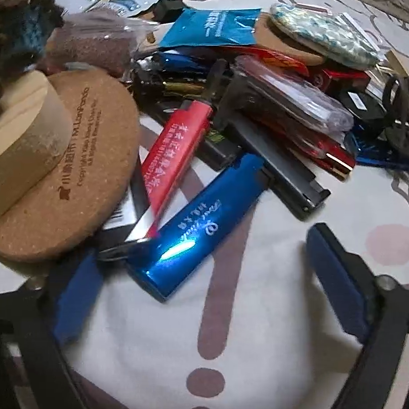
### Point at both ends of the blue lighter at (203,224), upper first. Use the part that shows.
(262,158) and (143,287)

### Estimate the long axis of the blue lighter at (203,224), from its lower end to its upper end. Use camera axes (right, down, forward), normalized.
[0.61, -0.63, 0.48]

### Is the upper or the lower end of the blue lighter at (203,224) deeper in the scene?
the upper end

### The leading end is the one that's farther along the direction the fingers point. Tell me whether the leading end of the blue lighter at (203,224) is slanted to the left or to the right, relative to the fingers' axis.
to the right

